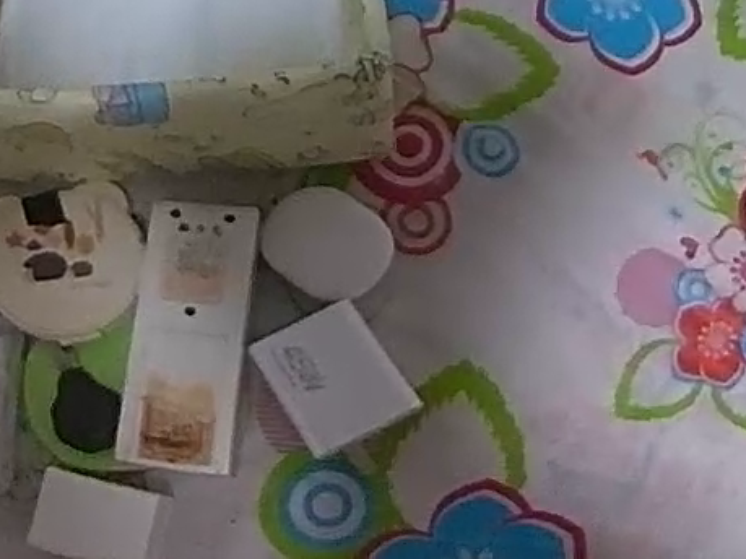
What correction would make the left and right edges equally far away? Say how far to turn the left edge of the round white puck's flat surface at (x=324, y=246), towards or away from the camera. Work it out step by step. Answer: Normal (right, down, forward): (-0.02, -0.17, -0.98)
Result: turn it towards the camera by 3 deg
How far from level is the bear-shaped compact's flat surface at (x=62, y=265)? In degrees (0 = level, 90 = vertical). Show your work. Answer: Normal (right, down, forward): (-0.07, -0.36, -0.93)
Up: (-0.03, -0.23, -0.97)
Result: 8 deg
